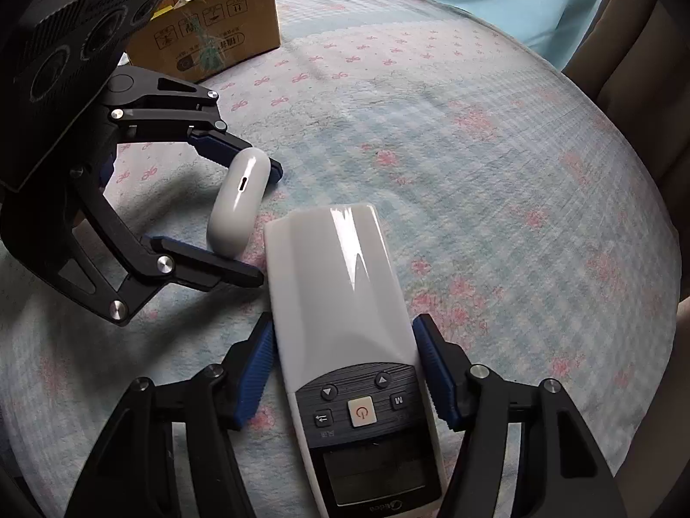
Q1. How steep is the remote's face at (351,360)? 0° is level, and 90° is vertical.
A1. 1 degree

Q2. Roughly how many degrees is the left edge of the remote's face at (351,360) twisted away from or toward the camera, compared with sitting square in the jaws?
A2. Away from the camera by 1 degree

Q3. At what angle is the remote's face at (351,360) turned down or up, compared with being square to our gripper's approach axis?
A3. Up by 39 degrees

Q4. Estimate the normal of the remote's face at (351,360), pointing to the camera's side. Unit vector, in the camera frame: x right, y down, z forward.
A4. [-0.01, -0.38, -0.92]

